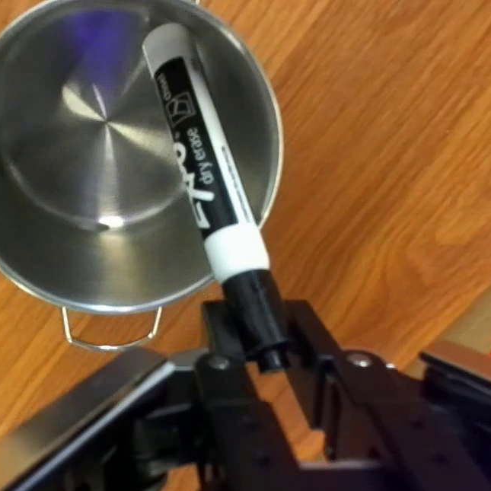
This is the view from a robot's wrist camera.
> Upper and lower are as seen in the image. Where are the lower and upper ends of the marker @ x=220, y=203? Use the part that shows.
x=274, y=370 and x=162, y=25
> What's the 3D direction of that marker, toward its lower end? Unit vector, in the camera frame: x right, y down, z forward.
(0.31, 0.94, -0.16)
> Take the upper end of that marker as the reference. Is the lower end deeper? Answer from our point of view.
No
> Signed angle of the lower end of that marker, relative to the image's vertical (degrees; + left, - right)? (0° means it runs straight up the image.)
-18
